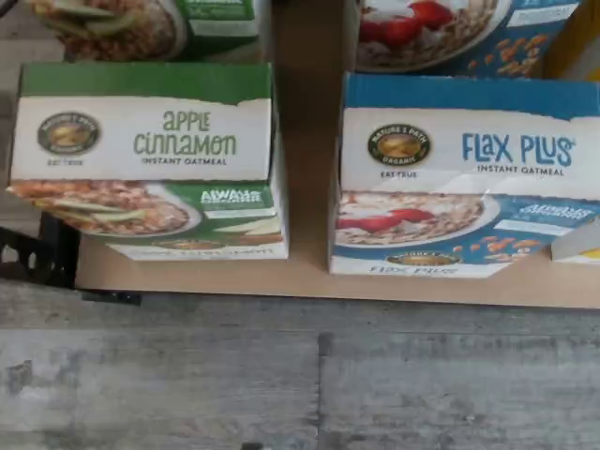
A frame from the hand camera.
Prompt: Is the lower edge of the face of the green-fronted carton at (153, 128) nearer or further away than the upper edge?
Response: Nearer.

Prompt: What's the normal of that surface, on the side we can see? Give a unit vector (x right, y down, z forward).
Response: [-0.02, -0.23, -0.97]

